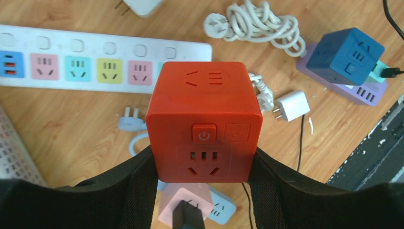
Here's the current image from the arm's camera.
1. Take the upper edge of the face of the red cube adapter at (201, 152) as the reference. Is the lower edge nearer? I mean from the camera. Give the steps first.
Normal (right, down, forward): [0.02, 0.57, -0.82]
Result: No.
